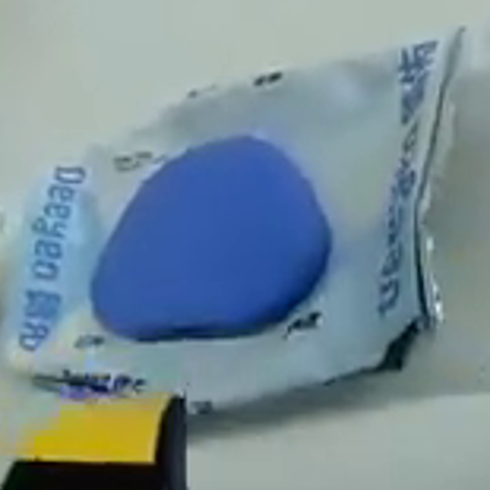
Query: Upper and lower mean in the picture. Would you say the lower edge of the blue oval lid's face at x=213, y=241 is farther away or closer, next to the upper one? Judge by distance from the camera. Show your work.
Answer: Normal (right, down, forward): x=-0.64, y=-0.34, z=-0.69
Result: closer
